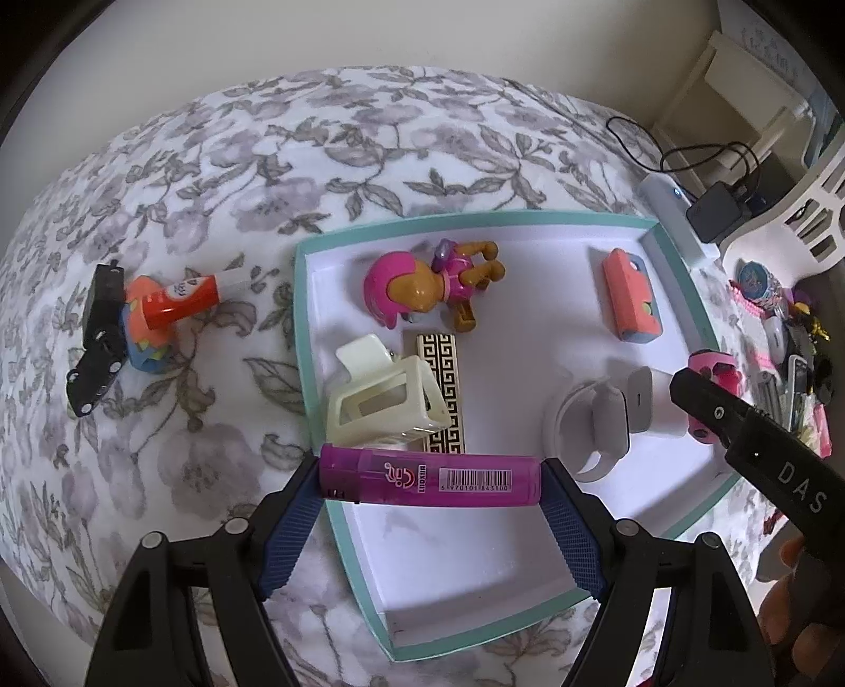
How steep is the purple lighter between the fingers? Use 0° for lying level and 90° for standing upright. 3 deg
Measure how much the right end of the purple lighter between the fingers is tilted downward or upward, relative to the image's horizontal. 2 deg down
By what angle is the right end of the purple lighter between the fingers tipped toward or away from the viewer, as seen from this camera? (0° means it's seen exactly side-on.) 4 deg away
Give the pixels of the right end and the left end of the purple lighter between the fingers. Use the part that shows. column 541, row 481 and column 317, row 472
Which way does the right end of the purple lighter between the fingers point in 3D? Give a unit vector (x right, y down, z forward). (1.00, 0.06, 0.01)
